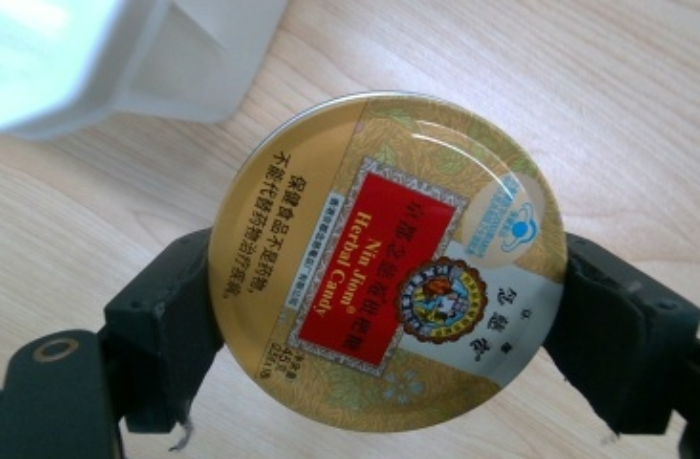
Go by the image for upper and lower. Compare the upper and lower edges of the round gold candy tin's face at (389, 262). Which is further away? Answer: The lower edge.
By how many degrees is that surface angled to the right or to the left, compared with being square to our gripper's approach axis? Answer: 0°.
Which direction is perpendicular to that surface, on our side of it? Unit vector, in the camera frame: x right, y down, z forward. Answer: [0.02, 0.25, -0.97]
